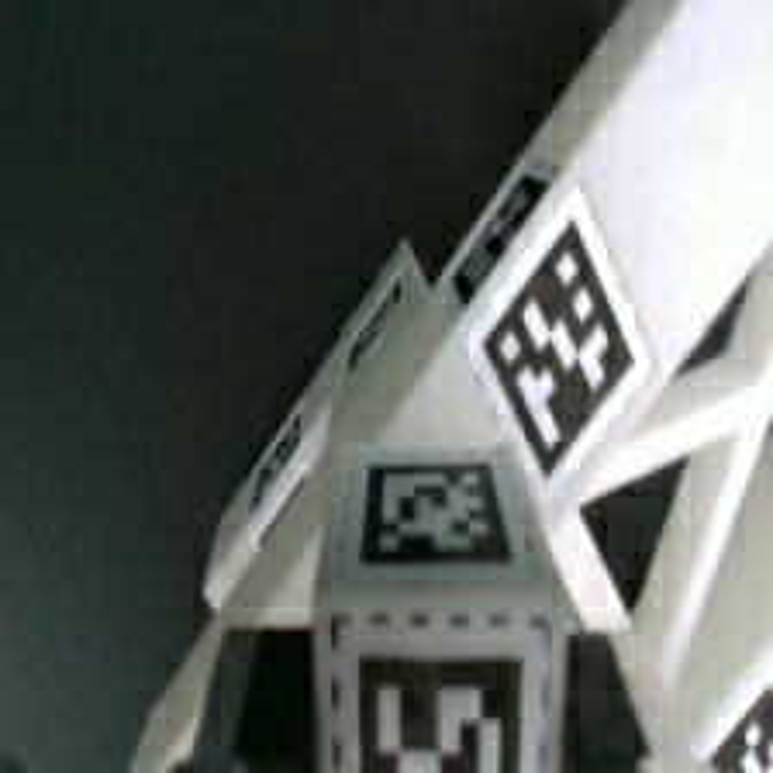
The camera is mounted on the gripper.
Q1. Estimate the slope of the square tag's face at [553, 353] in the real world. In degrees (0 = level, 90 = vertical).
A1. 1 degree

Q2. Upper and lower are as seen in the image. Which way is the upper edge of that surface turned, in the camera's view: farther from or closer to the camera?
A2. closer

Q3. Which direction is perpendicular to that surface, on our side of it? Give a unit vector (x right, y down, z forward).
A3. [-0.01, 0.28, -0.96]

